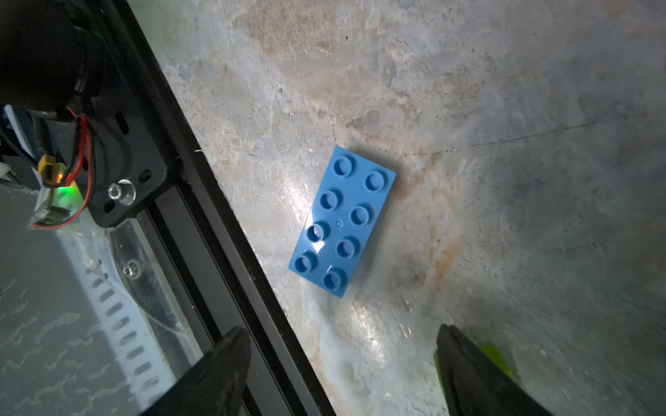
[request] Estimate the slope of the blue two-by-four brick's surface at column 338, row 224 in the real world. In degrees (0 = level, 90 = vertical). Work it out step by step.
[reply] Normal (right, down, forward): (-0.17, 0.08, -0.98)
Up: (-0.20, 0.10, -0.98)
Result: 2 degrees
